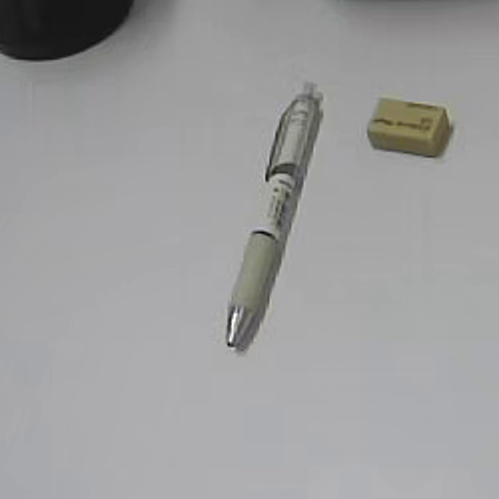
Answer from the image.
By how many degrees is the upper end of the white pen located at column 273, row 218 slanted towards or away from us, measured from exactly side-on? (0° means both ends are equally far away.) Away from us by 41°.
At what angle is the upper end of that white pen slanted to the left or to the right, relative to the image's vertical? To the right by 16°.
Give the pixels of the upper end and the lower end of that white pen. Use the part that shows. column 311, row 84 and column 236, row 349
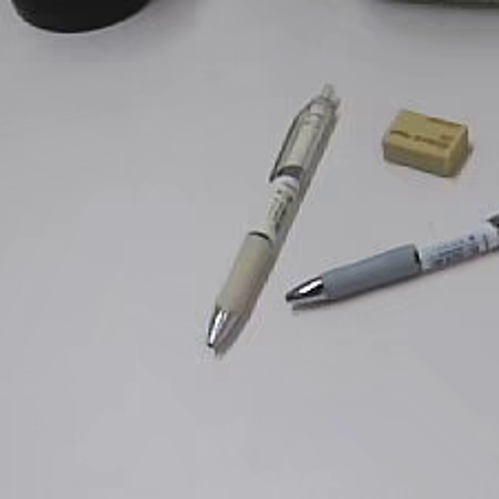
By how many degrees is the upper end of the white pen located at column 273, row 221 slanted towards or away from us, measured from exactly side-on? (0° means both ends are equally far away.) Away from us by 39°.
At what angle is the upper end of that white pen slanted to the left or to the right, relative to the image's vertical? To the right by 24°.
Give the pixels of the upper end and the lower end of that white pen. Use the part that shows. column 331, row 87 and column 216, row 351
